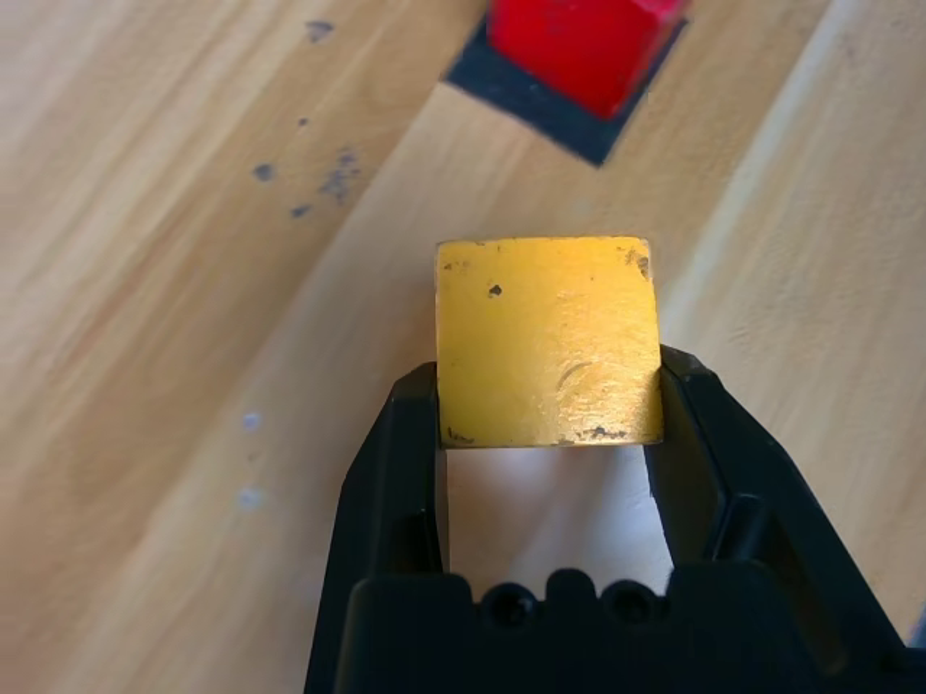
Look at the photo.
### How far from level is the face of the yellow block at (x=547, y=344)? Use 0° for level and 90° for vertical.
4°

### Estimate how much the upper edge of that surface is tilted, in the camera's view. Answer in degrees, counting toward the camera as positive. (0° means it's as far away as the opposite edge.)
-8

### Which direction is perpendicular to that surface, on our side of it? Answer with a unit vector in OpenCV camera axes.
[-0.04, -0.14, -0.99]

